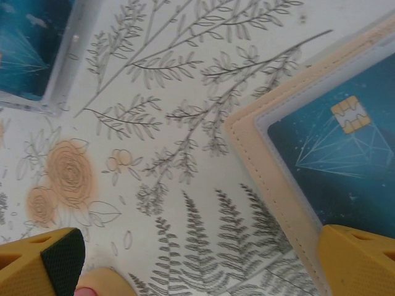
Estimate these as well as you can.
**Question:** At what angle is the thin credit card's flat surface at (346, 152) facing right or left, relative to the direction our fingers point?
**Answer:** left by 24°

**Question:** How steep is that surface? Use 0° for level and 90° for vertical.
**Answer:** 1°

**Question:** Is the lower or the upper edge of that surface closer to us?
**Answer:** upper

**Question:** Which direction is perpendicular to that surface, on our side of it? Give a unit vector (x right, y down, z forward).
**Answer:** (-0.40, 0.12, -0.91)

